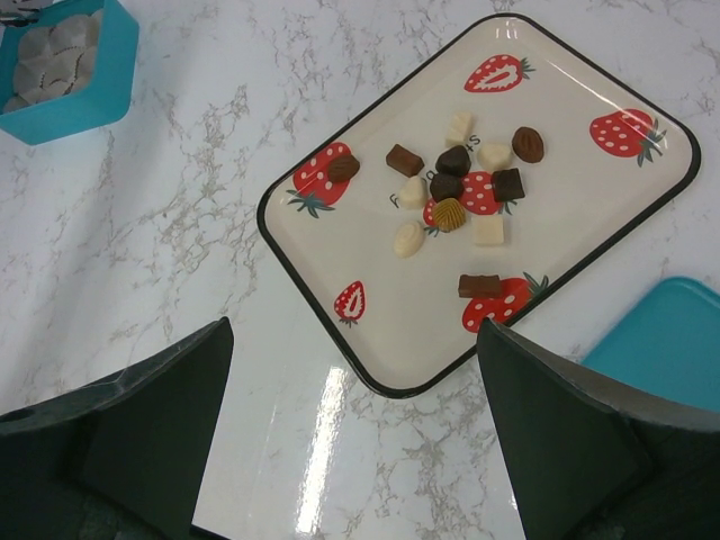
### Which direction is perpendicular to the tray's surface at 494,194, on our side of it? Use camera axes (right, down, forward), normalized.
[-0.26, -0.30, -0.92]

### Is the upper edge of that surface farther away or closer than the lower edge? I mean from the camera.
farther away

